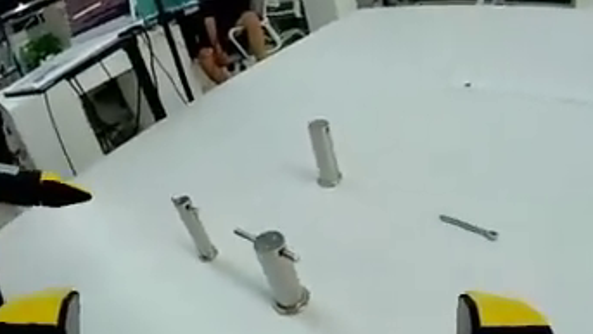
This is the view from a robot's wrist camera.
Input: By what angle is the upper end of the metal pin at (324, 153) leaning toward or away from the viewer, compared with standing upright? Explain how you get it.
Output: Ends: upper (317, 119); lower (332, 186)
Axis, lower to upper (right, down, forward): x=-0.23, y=-0.83, z=-0.51
Up: x=-0.22, y=-0.83, z=-0.52
Result: 1 degree away
